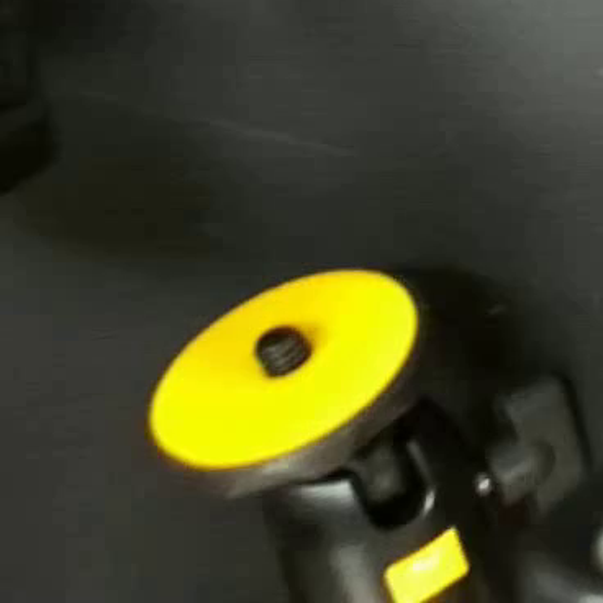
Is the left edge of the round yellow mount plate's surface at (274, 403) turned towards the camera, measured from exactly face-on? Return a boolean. False
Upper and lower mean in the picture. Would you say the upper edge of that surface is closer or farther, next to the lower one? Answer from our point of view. Farther
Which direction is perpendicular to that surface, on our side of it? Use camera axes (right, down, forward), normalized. x=-0.39, y=-0.67, z=-0.63
